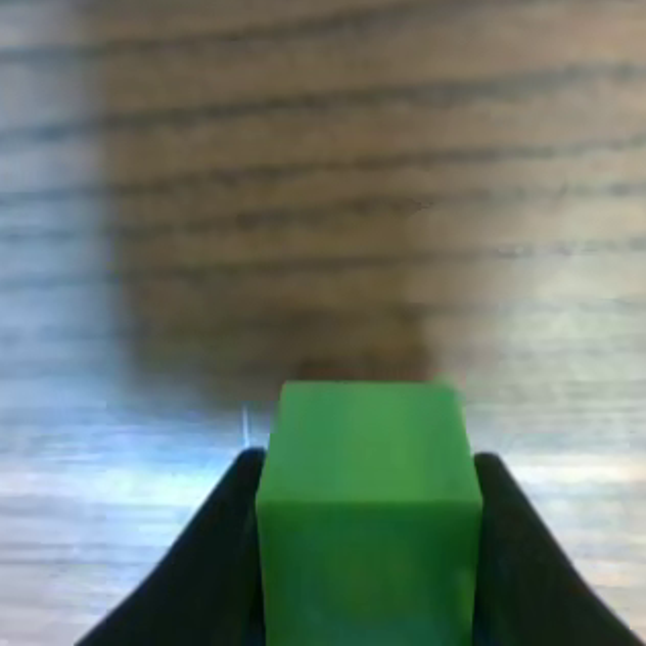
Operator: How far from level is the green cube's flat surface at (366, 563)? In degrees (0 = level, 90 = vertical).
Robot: 7°
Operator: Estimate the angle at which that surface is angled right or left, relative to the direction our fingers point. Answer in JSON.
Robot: {"direction": "right", "degrees": 2}
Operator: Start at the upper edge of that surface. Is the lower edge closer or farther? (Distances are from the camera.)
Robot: farther
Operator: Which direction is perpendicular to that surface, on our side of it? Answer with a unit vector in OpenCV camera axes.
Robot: [-0.04, 0.28, -0.96]
